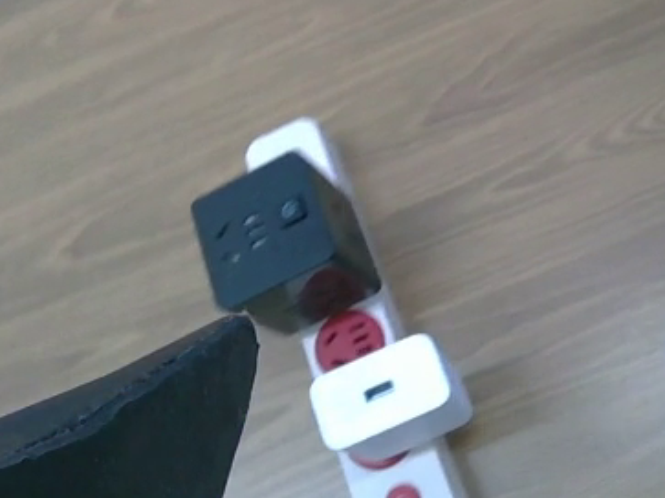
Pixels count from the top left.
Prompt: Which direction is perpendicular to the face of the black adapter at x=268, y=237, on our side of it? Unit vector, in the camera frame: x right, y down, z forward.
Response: (-0.41, -0.30, -0.86)

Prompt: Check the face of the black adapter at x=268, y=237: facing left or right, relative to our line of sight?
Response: left

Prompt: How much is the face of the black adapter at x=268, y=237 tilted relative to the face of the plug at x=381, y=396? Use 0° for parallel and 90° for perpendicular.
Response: 5 degrees

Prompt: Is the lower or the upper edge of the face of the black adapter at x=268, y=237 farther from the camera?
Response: upper

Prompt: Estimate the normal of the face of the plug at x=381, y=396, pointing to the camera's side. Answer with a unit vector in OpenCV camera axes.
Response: (-0.34, -0.34, -0.88)

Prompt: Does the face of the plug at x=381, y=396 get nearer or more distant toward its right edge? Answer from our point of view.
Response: nearer

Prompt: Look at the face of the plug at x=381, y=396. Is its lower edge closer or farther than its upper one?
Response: closer

